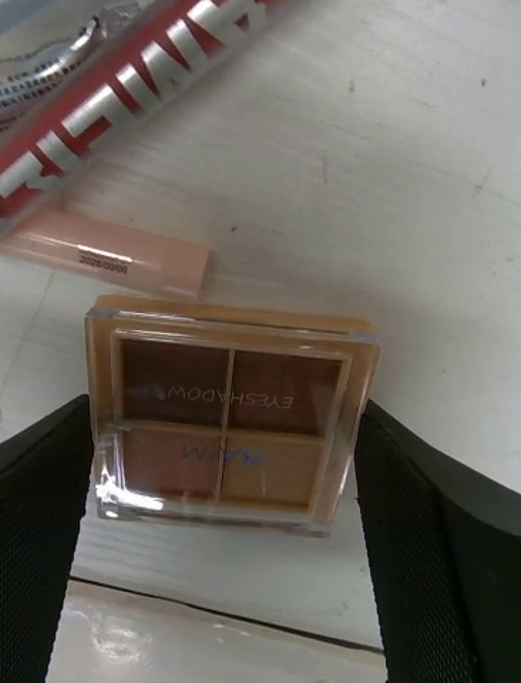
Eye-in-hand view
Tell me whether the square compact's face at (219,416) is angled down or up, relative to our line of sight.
down

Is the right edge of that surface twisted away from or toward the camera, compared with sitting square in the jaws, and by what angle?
1 deg toward the camera

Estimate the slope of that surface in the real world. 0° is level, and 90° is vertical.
1 deg

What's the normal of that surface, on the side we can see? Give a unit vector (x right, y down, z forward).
[0.00, 0.53, -0.85]

